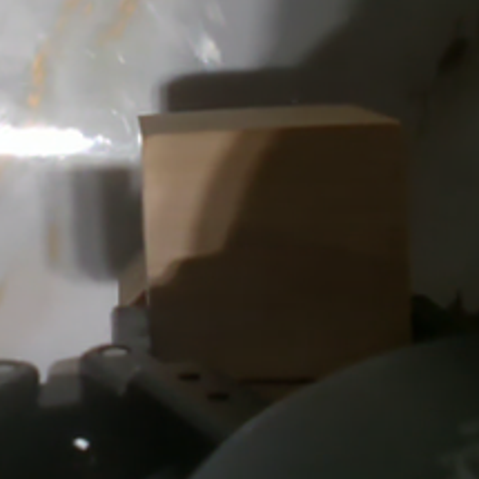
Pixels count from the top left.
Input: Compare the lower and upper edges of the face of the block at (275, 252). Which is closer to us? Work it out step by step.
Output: Normal (right, down, forward): [0.09, 0.22, -0.97]
Result: the upper edge
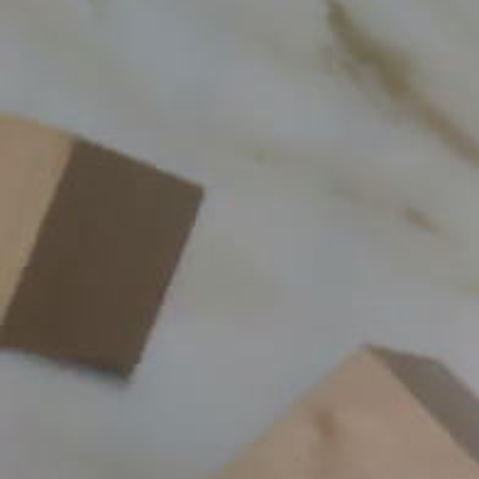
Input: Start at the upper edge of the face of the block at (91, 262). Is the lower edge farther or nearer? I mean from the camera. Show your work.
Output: Normal (right, down, forward): [0.81, 0.27, -0.53]
Result: farther
